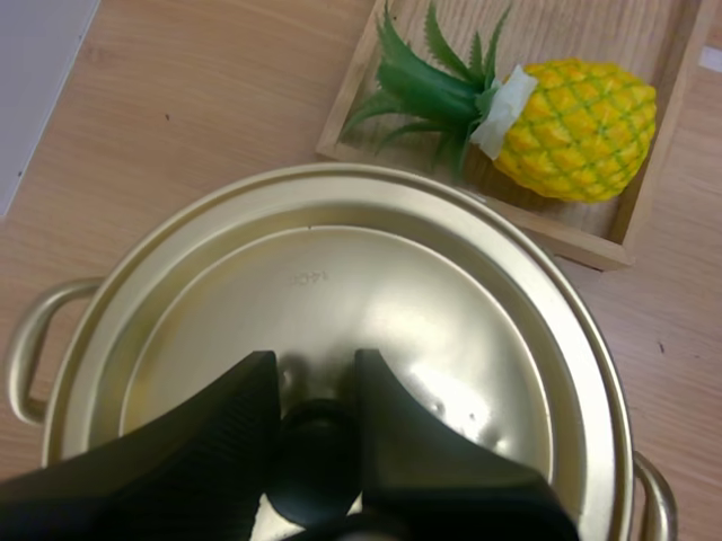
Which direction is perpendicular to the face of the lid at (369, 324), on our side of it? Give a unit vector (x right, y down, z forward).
(-0.04, -0.12, -0.99)

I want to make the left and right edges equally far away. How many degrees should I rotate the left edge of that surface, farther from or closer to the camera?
Turn it closer to the camera by 1°

